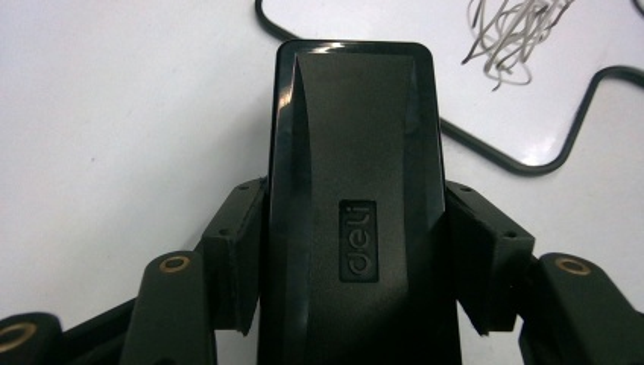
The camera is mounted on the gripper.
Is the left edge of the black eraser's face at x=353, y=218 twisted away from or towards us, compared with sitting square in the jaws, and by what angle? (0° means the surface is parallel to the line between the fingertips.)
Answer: 3 degrees towards us.
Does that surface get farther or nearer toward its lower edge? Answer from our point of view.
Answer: Nearer.
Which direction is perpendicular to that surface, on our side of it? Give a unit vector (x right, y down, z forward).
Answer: x=0.05, y=-0.26, z=-0.96
